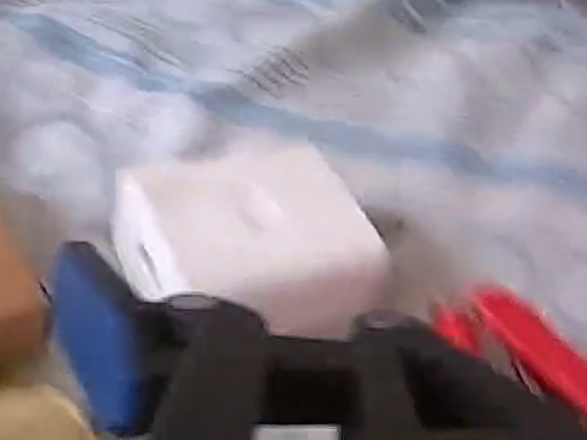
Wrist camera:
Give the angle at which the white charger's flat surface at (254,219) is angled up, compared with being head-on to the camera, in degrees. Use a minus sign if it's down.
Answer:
45
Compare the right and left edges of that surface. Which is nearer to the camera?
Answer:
Left
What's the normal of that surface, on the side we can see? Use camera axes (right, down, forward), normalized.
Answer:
[0.25, -0.69, -0.68]
